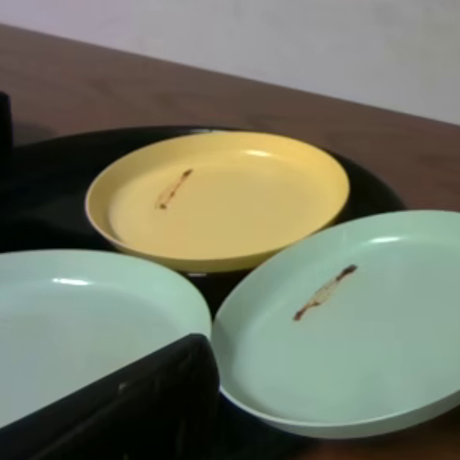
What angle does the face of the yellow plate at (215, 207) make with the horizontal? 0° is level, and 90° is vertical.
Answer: 2°
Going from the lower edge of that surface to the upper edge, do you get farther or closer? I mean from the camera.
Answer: farther
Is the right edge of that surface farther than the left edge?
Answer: no
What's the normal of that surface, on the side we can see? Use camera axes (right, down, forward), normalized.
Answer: (-0.11, -0.79, -0.60)
